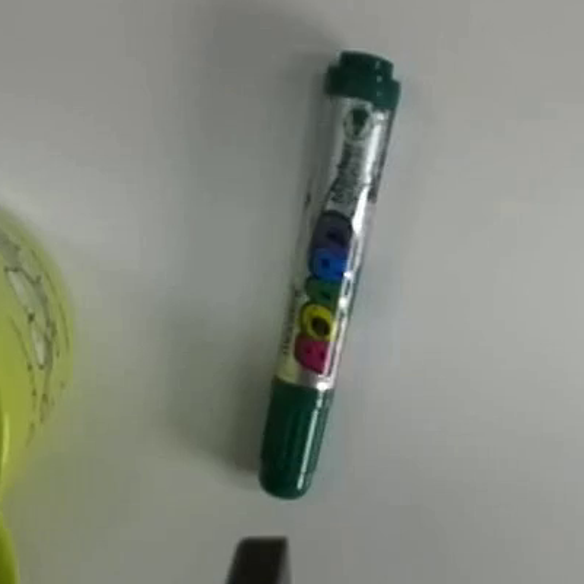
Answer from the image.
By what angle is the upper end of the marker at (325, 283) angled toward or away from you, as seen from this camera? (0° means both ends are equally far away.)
toward me by 4°
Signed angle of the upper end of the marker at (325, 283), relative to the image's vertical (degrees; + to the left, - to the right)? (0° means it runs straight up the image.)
-11
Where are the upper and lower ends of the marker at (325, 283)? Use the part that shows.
(371, 54) and (281, 497)
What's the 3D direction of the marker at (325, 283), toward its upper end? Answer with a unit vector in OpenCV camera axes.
x=0.20, y=-0.98, z=-0.09
